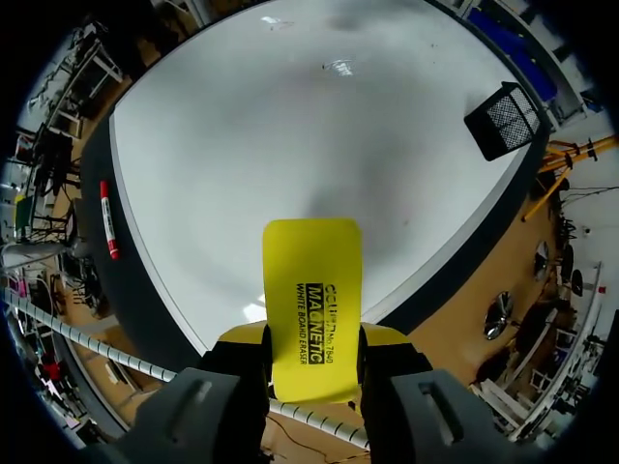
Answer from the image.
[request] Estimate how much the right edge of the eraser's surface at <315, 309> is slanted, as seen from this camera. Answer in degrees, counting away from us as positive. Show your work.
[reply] Normal (right, down, forward): [-0.03, -0.10, -0.99]
Result: 0
